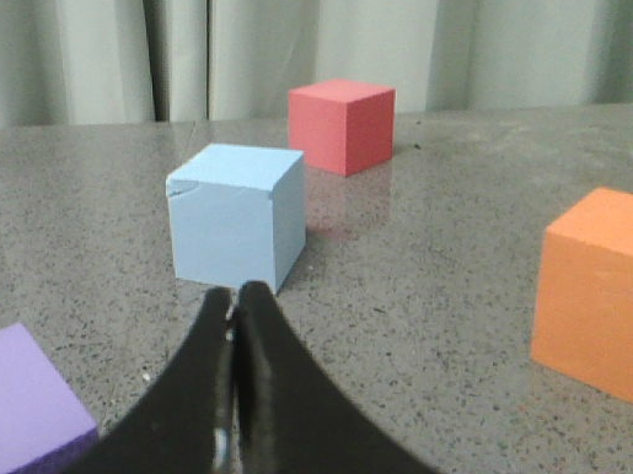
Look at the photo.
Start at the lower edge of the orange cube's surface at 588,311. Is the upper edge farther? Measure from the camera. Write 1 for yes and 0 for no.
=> 0
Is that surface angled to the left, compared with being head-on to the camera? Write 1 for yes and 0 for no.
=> 1
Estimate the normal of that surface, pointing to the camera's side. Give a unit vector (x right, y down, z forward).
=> (-0.65, 0.31, -0.69)
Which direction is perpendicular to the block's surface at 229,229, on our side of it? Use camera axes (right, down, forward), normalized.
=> (-0.25, 0.42, -0.87)
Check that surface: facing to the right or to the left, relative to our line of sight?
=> To the left.
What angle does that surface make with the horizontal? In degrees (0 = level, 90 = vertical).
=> 89 degrees.
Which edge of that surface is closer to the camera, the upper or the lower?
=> The upper edge.
